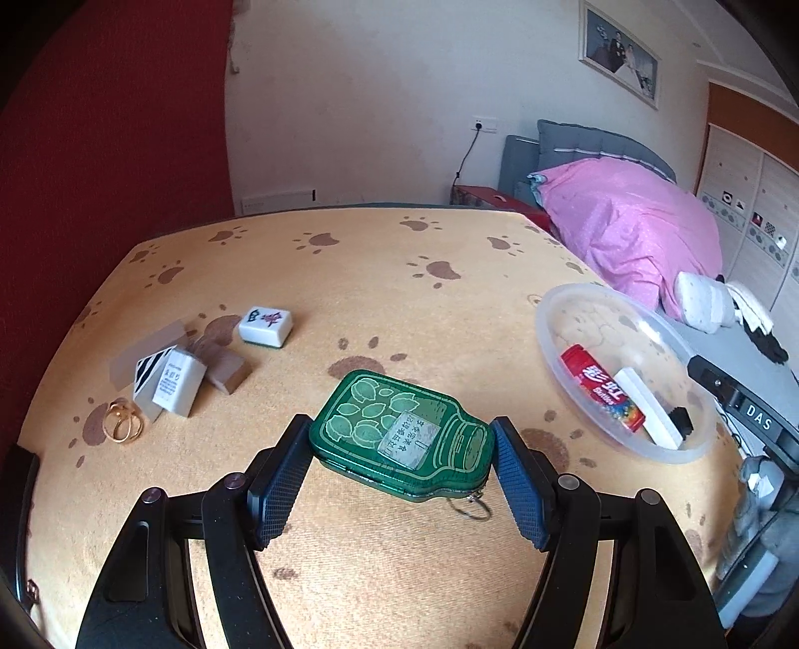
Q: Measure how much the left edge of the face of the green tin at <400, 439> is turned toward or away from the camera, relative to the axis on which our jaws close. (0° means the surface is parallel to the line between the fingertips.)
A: 3 degrees toward
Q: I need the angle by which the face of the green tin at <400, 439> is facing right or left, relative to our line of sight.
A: 4 degrees right
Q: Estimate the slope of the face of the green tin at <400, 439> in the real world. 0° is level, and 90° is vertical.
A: 2 degrees
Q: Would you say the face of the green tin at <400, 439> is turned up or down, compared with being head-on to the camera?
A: up
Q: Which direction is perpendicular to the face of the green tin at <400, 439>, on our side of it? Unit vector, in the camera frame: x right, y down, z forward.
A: x=0.06, y=-0.74, z=-0.67
